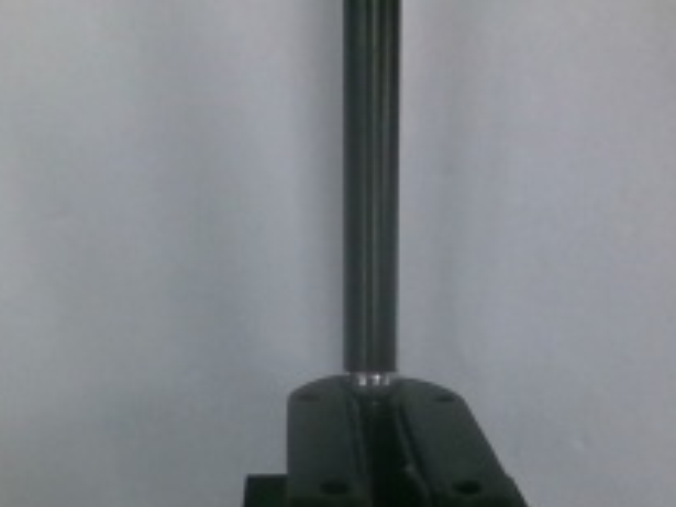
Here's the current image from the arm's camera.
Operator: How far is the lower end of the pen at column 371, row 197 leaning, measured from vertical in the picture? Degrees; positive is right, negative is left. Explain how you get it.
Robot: Ends: lower column 369, row 370; upper column 374, row 0
Result: -1
